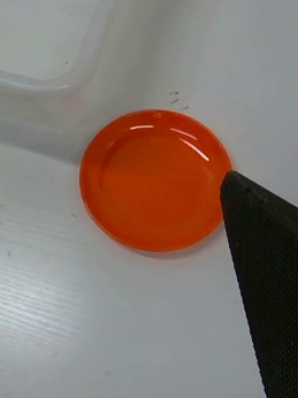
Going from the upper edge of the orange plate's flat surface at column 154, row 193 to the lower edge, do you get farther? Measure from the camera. Nope
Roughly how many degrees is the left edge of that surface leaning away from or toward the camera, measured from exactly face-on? 1° toward
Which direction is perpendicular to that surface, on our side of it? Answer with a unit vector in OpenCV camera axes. x=0.01, y=-0.36, z=-0.93
